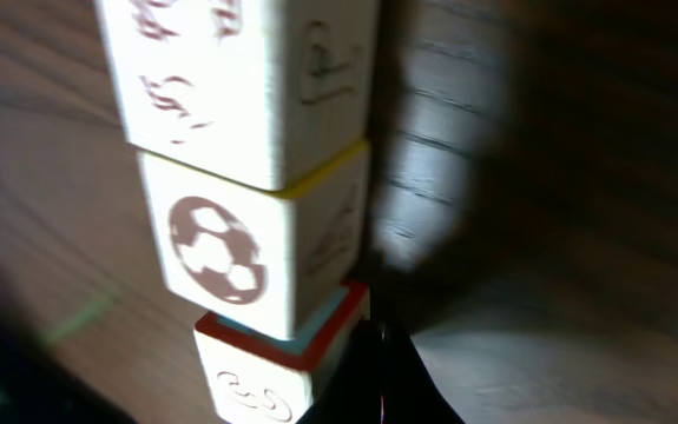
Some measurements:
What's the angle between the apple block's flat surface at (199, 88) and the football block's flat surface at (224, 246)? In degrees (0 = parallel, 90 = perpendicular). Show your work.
Normal (right, down, forward): (-0.45, 0.43, -0.78)
Other normal: (-0.45, 0.43, -0.78)
Result: 0 degrees
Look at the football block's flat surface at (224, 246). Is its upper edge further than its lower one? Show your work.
Normal (right, down, forward): (-0.45, 0.43, -0.78)
Result: No
